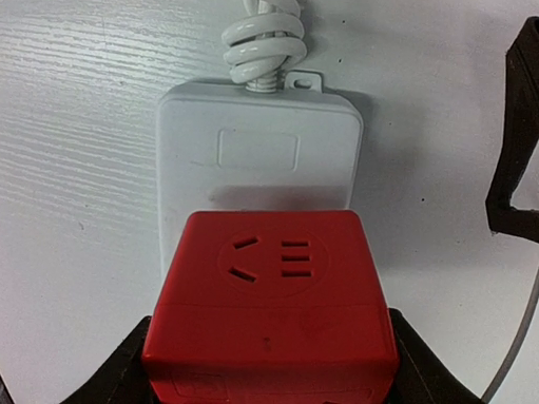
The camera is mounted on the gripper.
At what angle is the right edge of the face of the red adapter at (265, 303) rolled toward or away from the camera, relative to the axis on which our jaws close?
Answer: 1° away from the camera.
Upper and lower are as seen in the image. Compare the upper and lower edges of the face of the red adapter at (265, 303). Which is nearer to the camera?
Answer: The lower edge.
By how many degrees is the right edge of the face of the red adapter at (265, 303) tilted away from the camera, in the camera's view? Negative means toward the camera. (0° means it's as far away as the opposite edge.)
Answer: 0
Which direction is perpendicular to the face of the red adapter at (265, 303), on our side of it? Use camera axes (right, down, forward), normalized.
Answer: (0.00, -0.84, -0.55)
